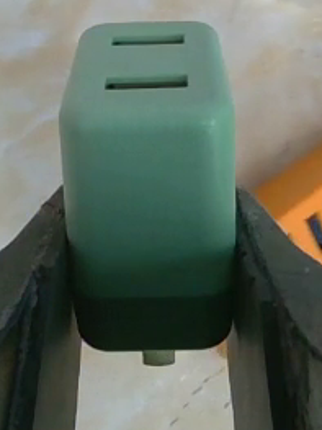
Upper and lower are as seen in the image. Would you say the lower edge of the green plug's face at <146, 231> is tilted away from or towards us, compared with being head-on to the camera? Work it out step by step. Normal (right, down, forward): [0.01, 0.52, -0.85]
Result: Away
